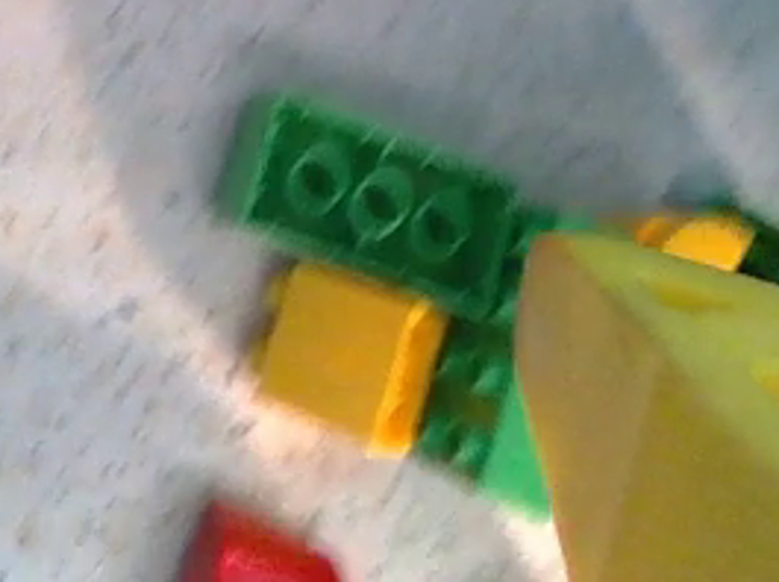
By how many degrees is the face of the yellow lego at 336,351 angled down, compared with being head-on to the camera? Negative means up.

-5

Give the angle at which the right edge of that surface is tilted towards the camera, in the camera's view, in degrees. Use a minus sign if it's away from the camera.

18

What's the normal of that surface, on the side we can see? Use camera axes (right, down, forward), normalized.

x=-0.26, y=-0.12, z=-0.96

